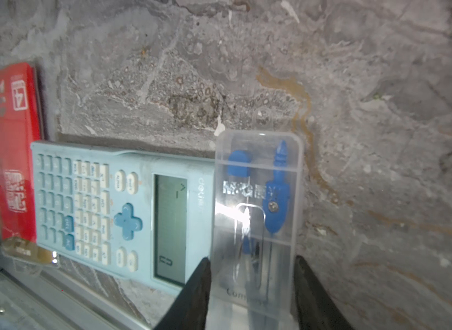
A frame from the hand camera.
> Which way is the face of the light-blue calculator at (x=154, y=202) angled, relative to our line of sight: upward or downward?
Down
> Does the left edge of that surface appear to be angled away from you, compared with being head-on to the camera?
Yes
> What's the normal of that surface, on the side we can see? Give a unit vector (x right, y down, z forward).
x=-0.44, y=0.10, z=-0.89
